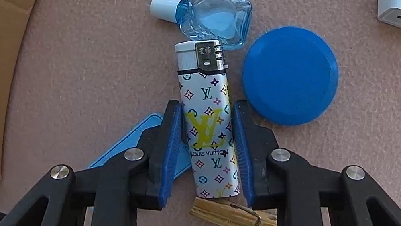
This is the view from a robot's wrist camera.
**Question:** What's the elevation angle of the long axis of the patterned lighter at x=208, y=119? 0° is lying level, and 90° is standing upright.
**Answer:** 10°

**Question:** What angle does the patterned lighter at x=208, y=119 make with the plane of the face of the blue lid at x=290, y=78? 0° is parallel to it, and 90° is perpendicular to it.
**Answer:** 9°

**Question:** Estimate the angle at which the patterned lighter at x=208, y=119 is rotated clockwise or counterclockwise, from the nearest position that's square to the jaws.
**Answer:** counterclockwise by 7°

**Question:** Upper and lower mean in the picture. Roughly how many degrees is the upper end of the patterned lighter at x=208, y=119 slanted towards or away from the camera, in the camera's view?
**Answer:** towards by 15°

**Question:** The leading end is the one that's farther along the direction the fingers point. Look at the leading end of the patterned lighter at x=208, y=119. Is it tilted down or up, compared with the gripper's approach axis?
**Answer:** up

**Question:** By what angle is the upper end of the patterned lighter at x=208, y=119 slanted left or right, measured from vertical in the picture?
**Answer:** left by 7°

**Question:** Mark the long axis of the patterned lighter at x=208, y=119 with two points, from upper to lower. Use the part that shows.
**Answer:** x=199, y=40 and x=217, y=198

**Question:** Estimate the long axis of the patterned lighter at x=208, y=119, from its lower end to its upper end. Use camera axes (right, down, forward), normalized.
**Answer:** x=-0.11, y=-0.97, z=-0.20

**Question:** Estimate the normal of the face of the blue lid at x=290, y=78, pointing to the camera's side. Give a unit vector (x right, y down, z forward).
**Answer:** x=-0.16, y=0.06, z=-0.99

